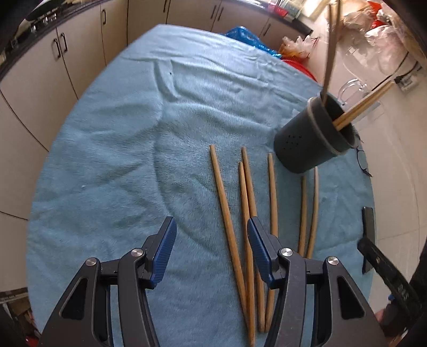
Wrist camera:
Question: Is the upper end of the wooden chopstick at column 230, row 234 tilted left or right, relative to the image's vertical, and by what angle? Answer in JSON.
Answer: {"direction": "left", "degrees": 12}

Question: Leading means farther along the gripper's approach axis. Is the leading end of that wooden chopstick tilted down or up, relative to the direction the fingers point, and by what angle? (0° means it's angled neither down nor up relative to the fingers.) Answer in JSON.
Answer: {"direction": "up", "degrees": 58}

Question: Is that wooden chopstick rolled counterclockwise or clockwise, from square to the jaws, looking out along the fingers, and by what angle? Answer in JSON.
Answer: {"direction": "counterclockwise", "degrees": 13}

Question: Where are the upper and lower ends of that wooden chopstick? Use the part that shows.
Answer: column 211, row 144 and column 247, row 321

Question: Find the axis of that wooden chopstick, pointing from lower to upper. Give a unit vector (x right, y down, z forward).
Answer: (-0.19, -0.93, 0.31)

